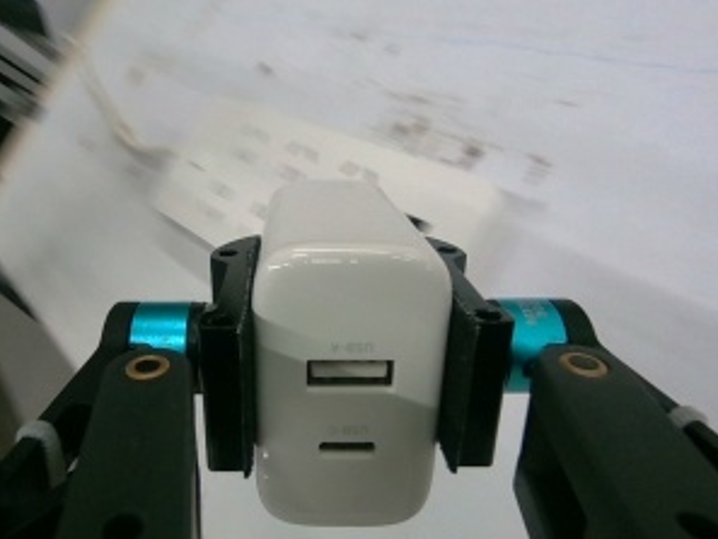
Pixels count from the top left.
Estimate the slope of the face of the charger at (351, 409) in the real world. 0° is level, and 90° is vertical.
53°.
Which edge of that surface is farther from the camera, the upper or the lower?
The lower edge.
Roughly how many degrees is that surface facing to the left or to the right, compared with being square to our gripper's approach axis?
1° to the left.
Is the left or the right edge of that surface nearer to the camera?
The left edge.
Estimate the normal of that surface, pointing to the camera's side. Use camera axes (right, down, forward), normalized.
[0.14, 0.32, -0.94]
